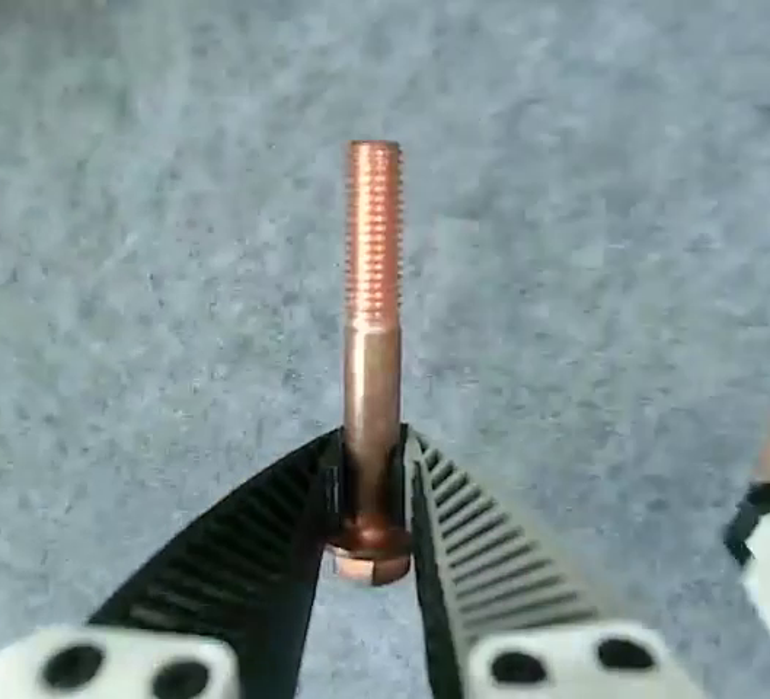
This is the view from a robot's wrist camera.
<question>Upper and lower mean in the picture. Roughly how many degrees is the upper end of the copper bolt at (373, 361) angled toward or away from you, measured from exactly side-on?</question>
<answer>toward by 7°</answer>
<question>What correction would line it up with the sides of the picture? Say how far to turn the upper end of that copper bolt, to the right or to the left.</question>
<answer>turn it left by 1°</answer>
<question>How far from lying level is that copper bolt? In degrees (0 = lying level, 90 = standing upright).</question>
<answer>16°</answer>
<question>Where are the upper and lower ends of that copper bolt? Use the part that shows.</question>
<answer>(377, 141) and (368, 583)</answer>
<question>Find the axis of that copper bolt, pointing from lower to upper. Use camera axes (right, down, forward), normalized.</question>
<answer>[0.02, -0.99, -0.10]</answer>
